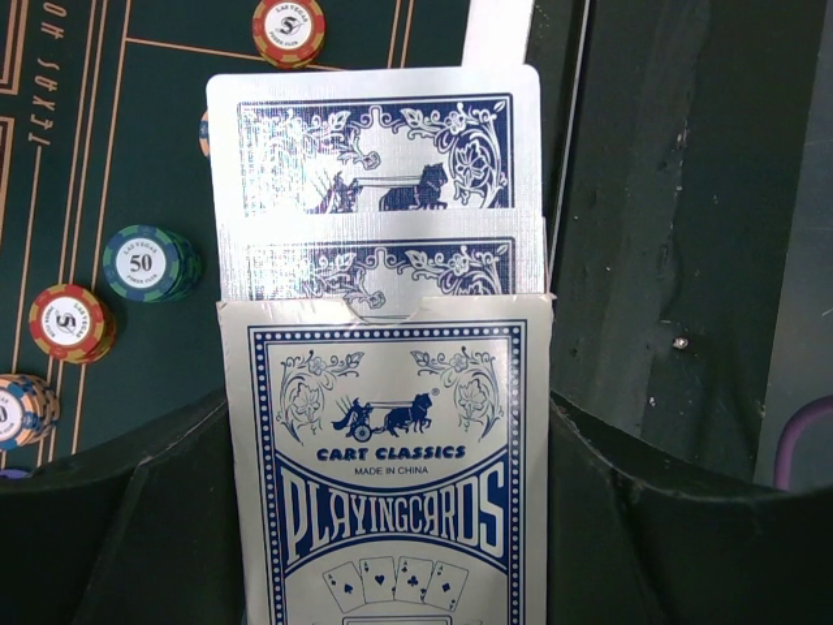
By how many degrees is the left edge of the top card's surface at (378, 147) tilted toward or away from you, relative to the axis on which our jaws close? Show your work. Normal (right, down, forward): x=0.00, y=0.07, z=-1.00
Line between the fingertips: x=1.00, y=0.01, z=-0.01
Result: toward me by 1 degree
